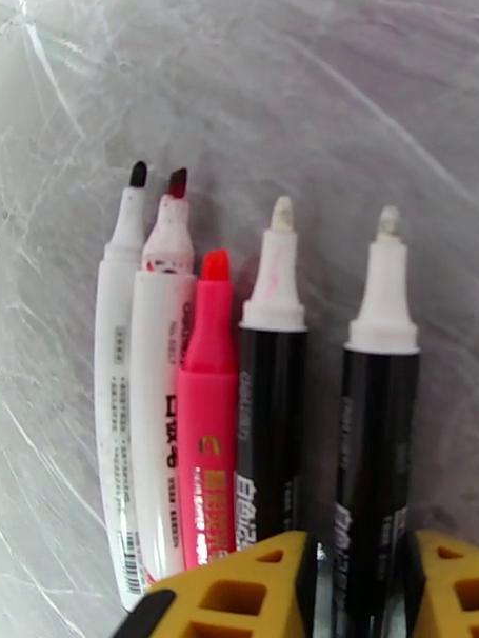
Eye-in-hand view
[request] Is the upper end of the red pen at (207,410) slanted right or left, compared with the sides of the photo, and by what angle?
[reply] right by 2°
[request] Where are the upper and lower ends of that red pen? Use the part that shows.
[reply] (220,249) and (210,569)
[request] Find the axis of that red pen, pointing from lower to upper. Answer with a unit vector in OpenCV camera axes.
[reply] x=0.09, y=-1.00, z=-0.04
